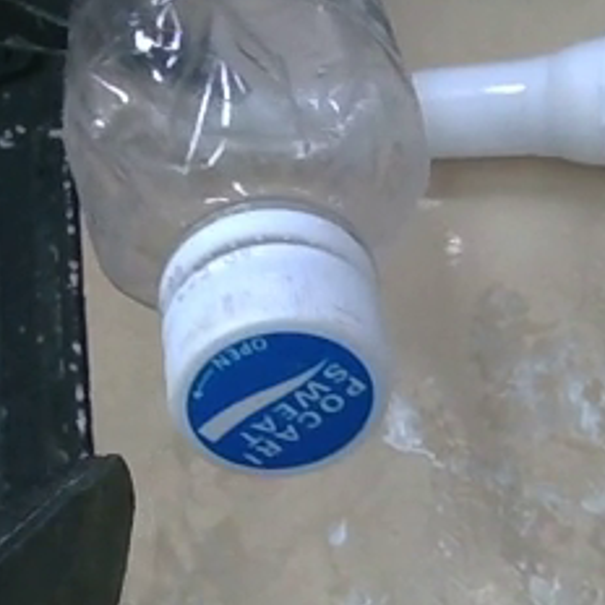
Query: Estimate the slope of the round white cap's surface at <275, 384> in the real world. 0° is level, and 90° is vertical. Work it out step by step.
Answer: Normal (right, down, forward): (0.07, 0.58, -0.81)
Up: (-0.42, -0.28, -0.86)
Result: 60°.
